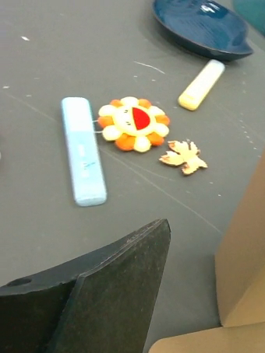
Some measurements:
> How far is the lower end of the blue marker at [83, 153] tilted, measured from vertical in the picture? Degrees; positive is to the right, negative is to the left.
10
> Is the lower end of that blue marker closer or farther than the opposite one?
closer
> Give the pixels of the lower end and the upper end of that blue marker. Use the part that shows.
[92, 205] and [73, 97]
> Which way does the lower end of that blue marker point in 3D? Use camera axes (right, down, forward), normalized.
(0.19, 0.81, -0.56)
